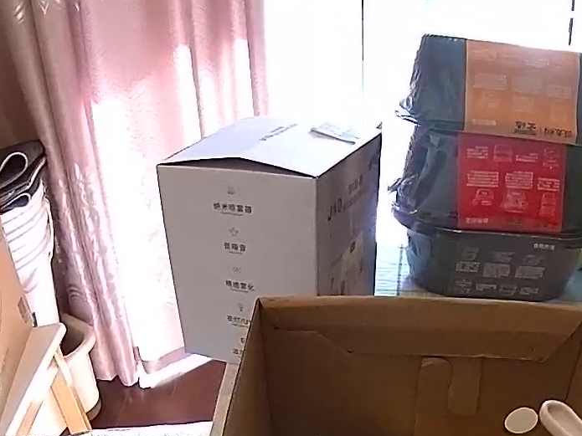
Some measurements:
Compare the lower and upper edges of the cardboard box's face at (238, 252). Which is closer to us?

The upper edge.

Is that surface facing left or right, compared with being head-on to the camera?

Left.

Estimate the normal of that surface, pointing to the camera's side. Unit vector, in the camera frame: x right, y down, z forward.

x=-0.43, y=0.35, z=-0.83

